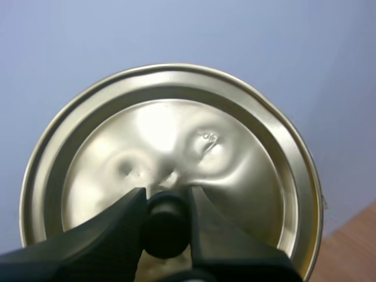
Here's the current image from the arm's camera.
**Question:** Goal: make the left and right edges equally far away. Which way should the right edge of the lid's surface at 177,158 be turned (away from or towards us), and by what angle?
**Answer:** turn it away from us by 3 deg

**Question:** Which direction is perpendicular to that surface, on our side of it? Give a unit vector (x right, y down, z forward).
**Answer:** [-0.02, -0.02, -1.00]

